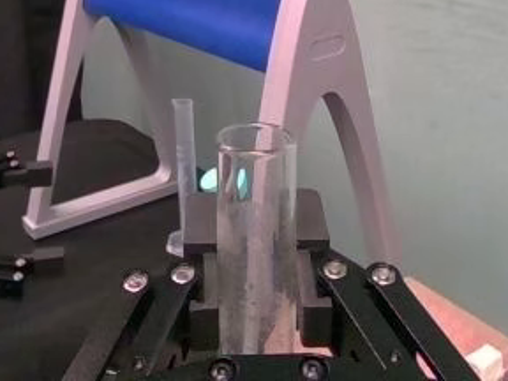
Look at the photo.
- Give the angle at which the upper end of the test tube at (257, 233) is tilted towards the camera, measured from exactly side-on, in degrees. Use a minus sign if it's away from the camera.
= 13
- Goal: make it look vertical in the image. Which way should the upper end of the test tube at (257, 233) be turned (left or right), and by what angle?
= turn it left by 1°
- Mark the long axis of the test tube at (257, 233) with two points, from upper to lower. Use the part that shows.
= (259, 124) and (254, 355)
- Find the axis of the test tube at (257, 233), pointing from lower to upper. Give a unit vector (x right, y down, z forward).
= (0.03, -0.98, -0.17)
